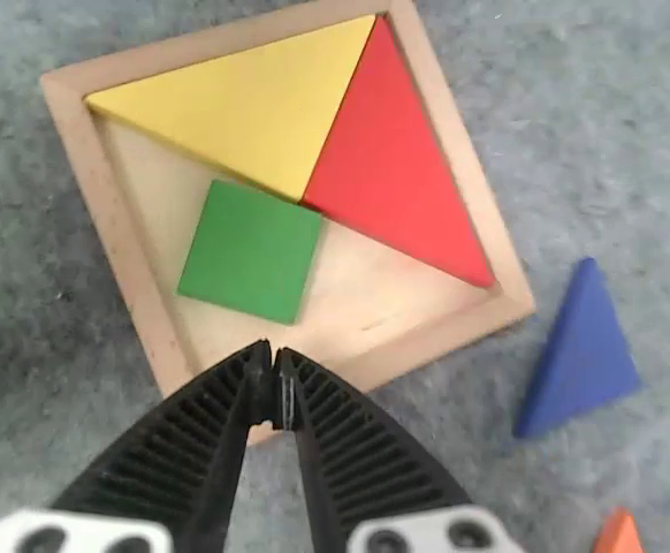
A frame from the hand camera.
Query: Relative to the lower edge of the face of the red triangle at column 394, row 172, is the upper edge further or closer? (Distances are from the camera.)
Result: further
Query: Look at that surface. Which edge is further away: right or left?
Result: the right edge
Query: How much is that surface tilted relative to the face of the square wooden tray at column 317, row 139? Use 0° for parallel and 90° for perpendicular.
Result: 0°
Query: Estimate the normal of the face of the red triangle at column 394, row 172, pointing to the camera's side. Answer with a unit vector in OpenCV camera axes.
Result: [0.26, -0.11, -0.96]
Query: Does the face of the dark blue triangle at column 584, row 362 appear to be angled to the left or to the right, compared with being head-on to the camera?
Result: to the right
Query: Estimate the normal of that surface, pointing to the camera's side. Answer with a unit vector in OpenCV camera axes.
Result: [0.22, -0.14, -0.97]
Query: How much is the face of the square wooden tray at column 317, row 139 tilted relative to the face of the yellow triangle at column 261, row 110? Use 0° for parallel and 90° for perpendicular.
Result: 2°
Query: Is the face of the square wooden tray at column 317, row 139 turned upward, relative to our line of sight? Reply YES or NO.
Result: YES
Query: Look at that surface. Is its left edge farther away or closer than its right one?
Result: closer
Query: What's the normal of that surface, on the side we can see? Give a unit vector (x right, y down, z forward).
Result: [0.26, -0.11, -0.96]
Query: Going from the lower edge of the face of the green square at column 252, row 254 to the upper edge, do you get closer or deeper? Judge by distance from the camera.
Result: deeper
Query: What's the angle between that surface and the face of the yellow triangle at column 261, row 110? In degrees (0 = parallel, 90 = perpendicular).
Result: 2°
